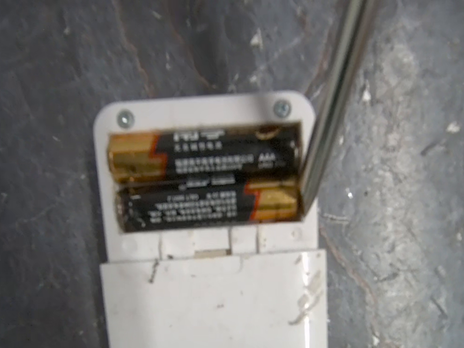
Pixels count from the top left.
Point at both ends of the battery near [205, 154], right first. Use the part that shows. [300, 148] and [108, 160]
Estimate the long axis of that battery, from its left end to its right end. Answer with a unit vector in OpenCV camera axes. [1.00, -0.06, 0.06]
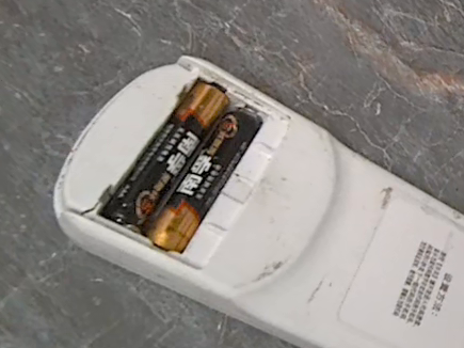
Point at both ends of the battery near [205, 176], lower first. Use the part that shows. [160, 249] and [248, 109]
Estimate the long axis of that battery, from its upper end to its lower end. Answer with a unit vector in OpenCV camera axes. [-0.45, 0.82, -0.36]
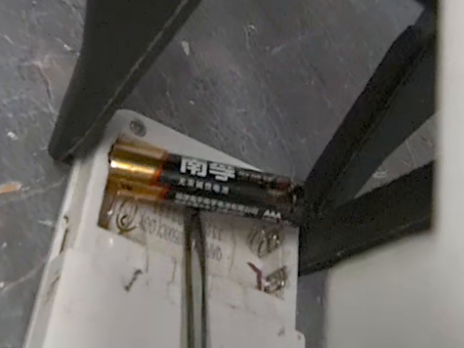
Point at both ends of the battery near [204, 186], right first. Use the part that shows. [301, 206] and [107, 165]
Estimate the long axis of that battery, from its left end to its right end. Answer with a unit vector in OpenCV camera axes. [0.90, 0.18, 0.40]
